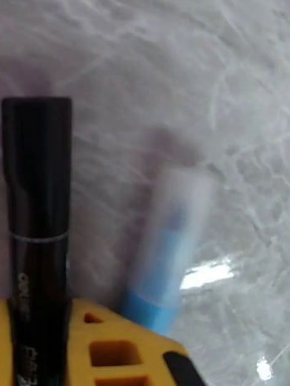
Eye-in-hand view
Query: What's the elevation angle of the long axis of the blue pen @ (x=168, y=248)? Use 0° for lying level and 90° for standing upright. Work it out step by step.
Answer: Ends: upper (x=188, y=165); lower (x=142, y=328)
Axis, lower to upper (right, down, forward): (0.20, -0.96, -0.19)
Up: (0.31, 0.27, -0.91)
Result: 1 degree
